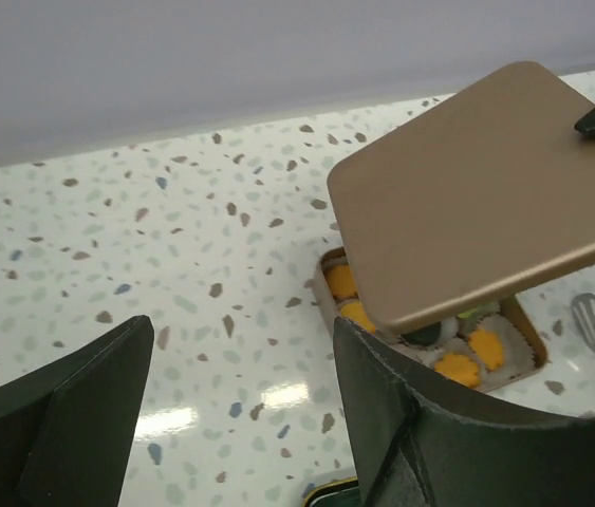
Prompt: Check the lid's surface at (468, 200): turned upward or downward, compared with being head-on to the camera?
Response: upward

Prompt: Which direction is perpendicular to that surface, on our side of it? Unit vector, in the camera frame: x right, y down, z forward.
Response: (-0.49, -0.53, -0.69)

